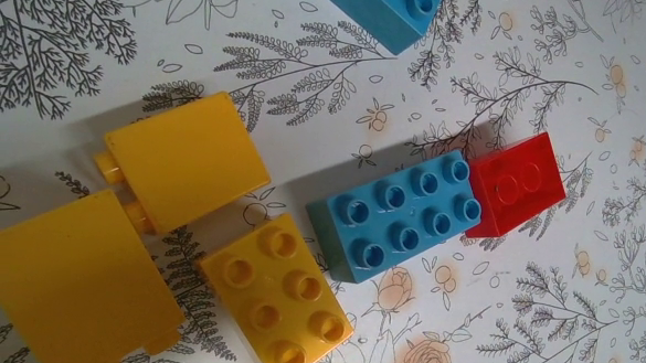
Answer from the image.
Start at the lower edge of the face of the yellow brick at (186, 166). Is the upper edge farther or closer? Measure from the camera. farther
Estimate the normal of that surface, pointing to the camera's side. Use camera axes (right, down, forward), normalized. (0.40, -0.15, -0.90)
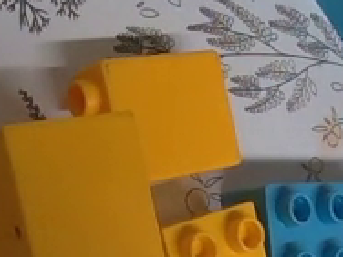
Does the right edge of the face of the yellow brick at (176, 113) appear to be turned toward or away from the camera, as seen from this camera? away
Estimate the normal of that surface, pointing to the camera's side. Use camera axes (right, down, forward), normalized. (0.59, -0.21, -0.78)
